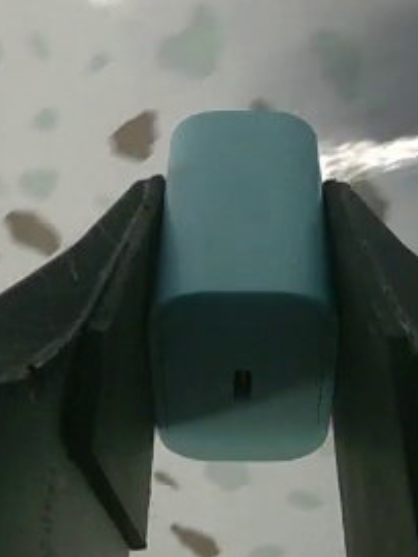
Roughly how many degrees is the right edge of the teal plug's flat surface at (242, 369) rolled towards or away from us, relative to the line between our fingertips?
1 degree away
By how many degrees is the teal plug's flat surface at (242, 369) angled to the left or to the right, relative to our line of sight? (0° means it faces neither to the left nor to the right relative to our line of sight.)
0 degrees
